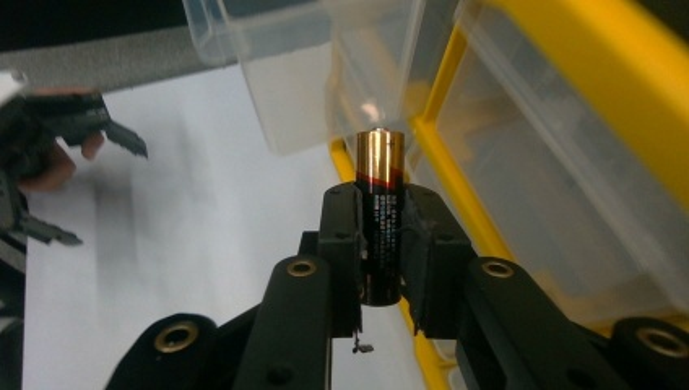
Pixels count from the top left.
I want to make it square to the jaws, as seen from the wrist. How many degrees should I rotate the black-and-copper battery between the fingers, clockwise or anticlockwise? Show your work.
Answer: Ends: upper (381, 129); lower (384, 305)
Axis, lower to upper (right, down, forward): (-0.02, -1.00, 0.04)
Fingers: (-0.01, -0.31, 0.95)
Result: turn it 1 degree clockwise
